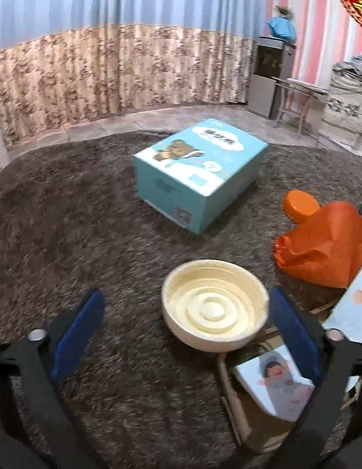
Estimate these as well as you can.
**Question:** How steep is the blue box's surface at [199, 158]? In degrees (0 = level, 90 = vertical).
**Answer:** 6 deg

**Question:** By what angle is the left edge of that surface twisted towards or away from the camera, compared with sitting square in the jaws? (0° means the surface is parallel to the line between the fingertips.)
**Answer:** 5 deg towards the camera

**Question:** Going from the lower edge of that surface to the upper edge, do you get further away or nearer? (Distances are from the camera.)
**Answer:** further away

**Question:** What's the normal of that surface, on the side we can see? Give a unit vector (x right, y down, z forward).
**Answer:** [0.08, -0.57, -0.82]

